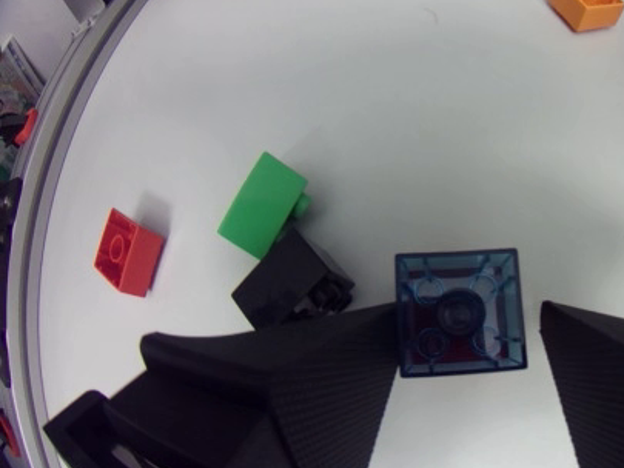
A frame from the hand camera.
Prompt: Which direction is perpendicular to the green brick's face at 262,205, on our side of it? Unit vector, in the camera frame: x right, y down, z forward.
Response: x=0.11, y=-0.03, z=-0.99

